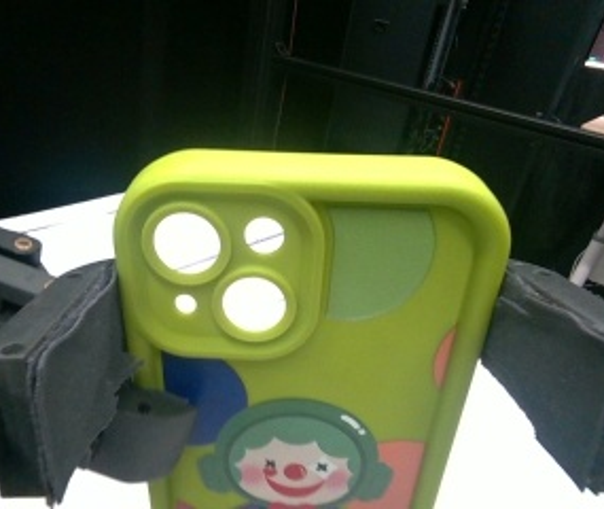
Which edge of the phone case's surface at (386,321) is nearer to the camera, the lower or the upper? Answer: The upper edge
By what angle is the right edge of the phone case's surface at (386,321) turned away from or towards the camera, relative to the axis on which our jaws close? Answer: Towards the camera by 1 deg
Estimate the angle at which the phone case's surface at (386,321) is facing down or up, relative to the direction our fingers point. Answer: Down by 4 deg
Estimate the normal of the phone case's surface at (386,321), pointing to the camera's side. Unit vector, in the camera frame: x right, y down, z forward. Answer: x=0.06, y=0.38, z=-0.92
